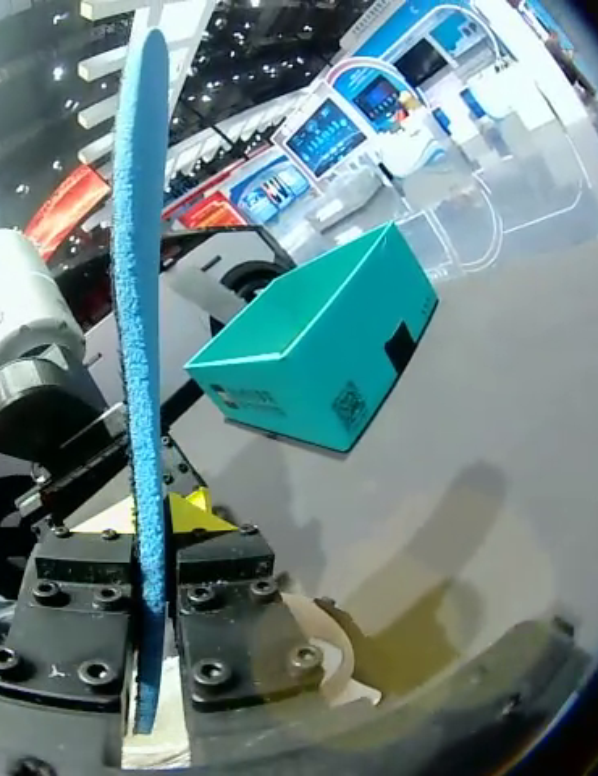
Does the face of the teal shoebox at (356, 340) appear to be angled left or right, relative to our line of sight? right
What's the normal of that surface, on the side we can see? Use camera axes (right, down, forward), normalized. x=0.58, y=0.03, z=-0.81
